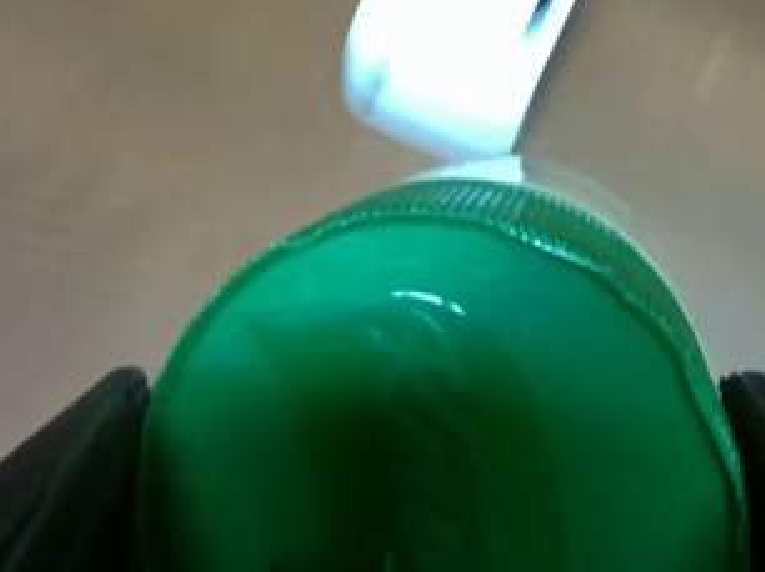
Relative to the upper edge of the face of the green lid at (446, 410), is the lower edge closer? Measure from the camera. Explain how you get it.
Normal (right, down, forward): x=-0.16, y=0.16, z=-0.97
Result: No
